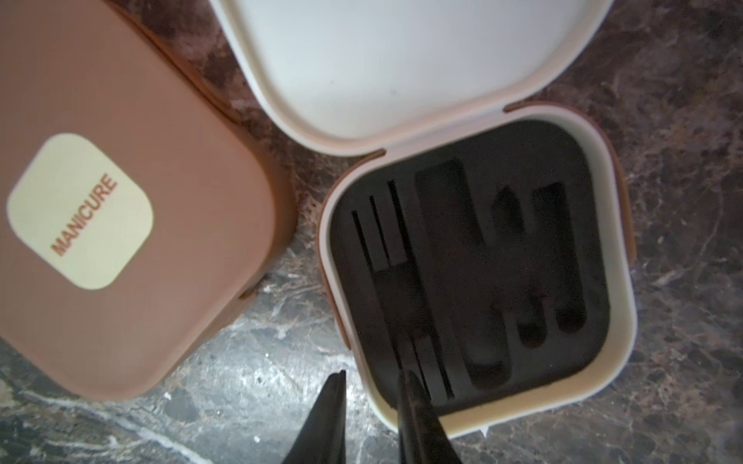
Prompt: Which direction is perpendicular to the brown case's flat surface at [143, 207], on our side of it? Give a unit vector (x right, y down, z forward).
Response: x=0.02, y=0.13, z=-0.99

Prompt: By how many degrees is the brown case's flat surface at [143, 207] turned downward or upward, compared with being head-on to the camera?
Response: 5° down

